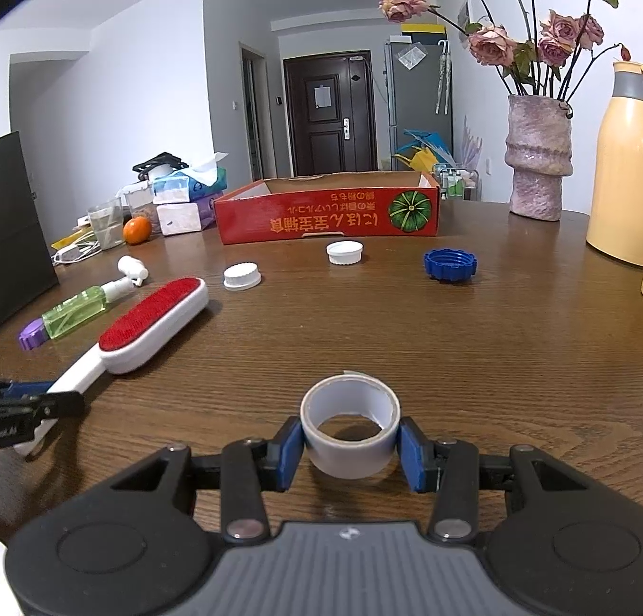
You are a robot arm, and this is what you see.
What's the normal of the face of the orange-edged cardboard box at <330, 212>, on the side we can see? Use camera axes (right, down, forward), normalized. (-0.17, 0.51, -0.84)
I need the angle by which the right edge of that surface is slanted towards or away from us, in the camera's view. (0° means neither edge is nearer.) 9 deg towards.
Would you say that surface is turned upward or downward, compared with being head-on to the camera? Down.
